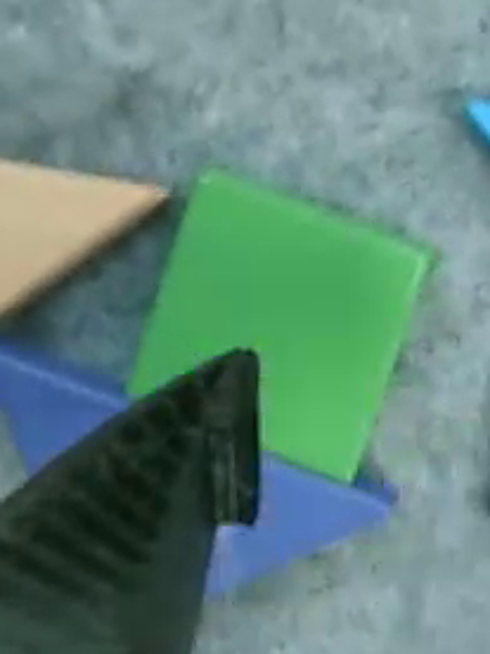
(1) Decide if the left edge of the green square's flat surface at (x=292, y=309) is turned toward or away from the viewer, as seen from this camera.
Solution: Away
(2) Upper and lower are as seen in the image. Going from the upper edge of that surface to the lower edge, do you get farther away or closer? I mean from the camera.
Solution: Farther away
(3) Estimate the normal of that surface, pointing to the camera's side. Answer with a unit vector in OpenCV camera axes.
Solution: x=-0.18, y=0.19, z=-0.96
